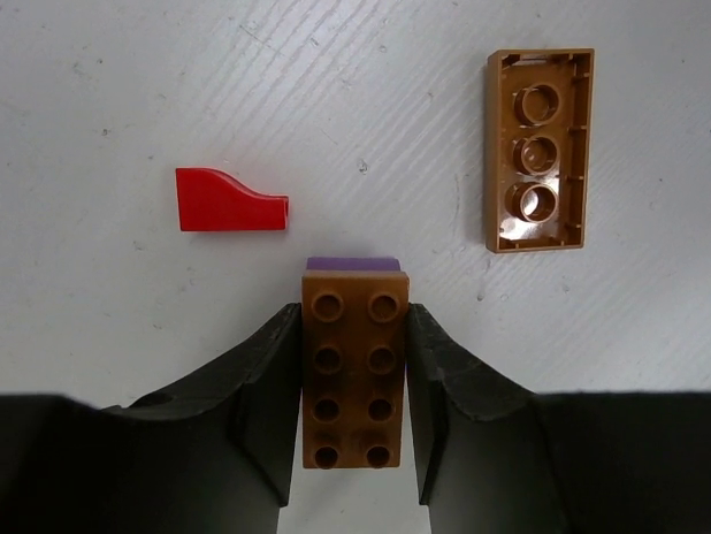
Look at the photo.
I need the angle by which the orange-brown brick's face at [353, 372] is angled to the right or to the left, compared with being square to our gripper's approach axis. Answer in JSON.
{"direction": "right", "degrees": 6}
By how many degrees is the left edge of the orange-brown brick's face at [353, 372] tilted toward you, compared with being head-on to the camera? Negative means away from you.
2
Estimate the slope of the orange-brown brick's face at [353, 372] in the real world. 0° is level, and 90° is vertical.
6°
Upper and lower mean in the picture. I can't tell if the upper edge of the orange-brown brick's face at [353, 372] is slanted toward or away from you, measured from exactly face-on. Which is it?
Toward
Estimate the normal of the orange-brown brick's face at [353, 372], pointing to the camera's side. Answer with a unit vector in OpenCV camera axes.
x=0.04, y=0.11, z=-0.99
